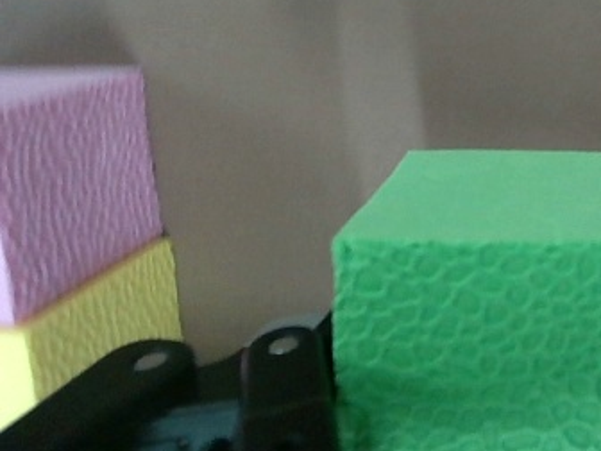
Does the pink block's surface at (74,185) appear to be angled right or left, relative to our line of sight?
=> Right.
